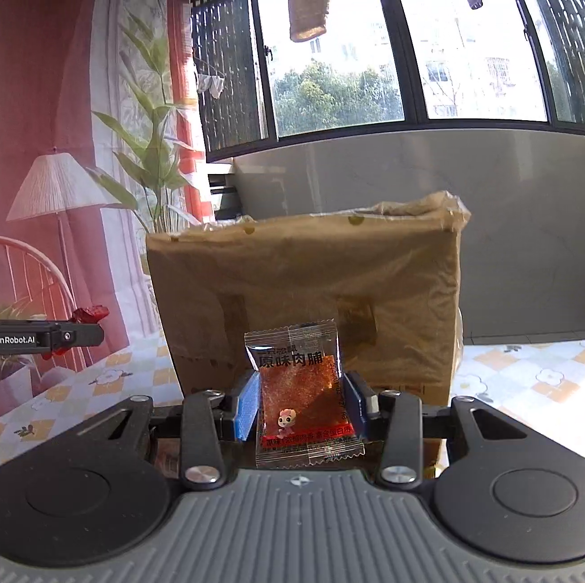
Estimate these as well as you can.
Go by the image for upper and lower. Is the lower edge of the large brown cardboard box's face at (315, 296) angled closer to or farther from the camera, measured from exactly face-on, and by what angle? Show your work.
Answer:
Normal (right, down, forward): (-0.44, 0.33, -0.84)
Result: 22 degrees farther from the camera
